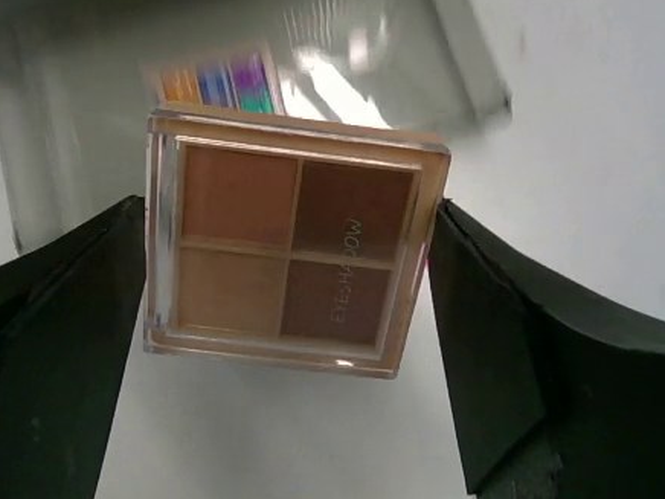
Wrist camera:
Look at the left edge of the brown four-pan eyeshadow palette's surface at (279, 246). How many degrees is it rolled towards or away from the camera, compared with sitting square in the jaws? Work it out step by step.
Normal (right, down, forward): (0.05, 0.52, -0.85)
Line between the fingertips: (1.00, 0.01, 0.03)
Result: 1° towards

